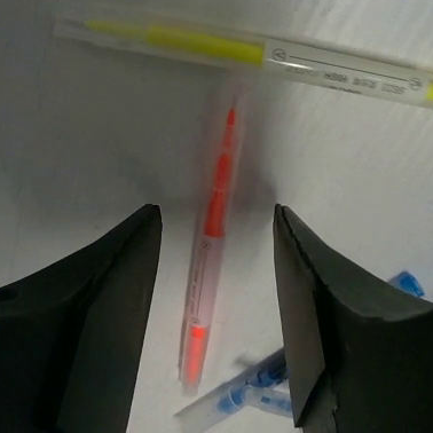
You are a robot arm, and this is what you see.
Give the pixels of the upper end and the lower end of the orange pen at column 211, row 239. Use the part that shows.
column 236, row 101 and column 185, row 392
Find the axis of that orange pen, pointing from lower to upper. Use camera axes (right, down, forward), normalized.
x=0.13, y=-0.77, z=-0.62
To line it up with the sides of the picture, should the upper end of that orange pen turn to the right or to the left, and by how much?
turn it 10 degrees left
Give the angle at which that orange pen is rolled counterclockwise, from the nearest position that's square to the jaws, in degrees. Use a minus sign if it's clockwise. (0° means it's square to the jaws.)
-9
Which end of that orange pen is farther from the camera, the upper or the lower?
lower
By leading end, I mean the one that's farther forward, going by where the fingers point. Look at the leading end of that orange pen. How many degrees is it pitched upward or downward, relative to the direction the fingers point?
71 degrees up
